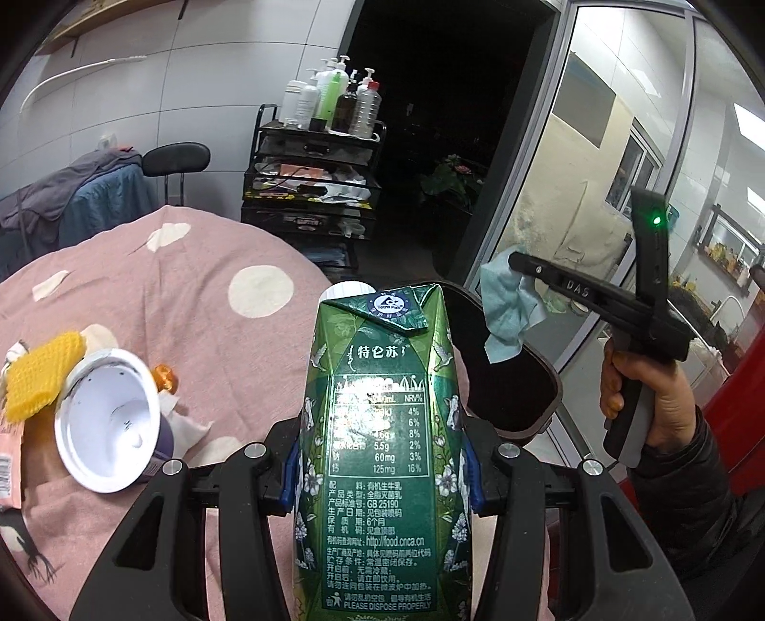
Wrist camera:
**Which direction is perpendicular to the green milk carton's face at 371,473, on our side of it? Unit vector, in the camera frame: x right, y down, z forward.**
[-0.03, -0.64, -0.77]

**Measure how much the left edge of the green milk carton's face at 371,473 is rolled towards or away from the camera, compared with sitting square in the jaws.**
2 deg away from the camera

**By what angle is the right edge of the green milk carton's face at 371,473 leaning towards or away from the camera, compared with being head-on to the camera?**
4 deg towards the camera

